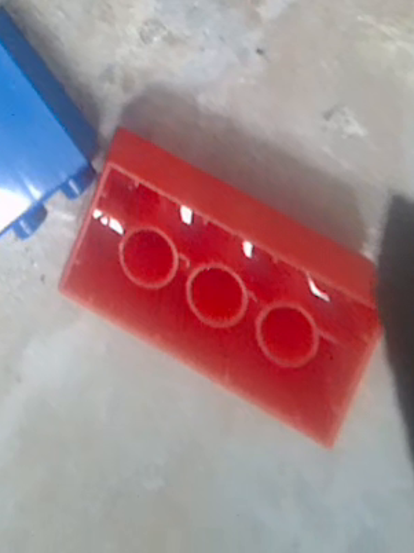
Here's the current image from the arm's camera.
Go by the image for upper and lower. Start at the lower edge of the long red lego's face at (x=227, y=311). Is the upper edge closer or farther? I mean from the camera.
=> closer
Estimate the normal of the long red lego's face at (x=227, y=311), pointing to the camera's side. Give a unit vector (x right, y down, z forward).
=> (-0.02, 0.37, -0.93)
